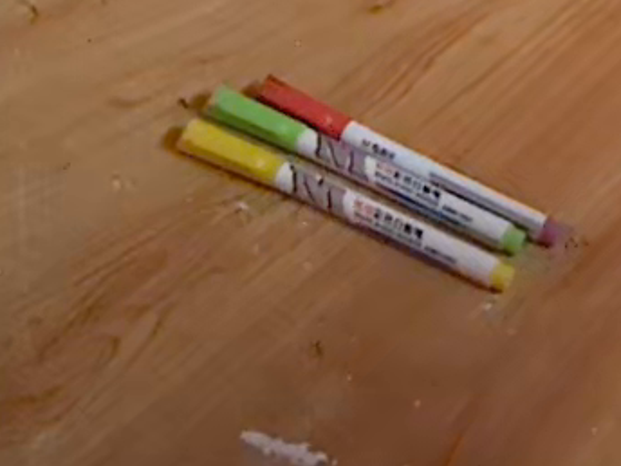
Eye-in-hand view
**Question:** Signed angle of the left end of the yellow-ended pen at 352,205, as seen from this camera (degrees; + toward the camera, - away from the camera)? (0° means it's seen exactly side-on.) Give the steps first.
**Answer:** Ends: left 180,126; right 512,280
Axis, right to left (right, down, forward): x=-0.87, y=-0.44, z=0.23
Result: -12

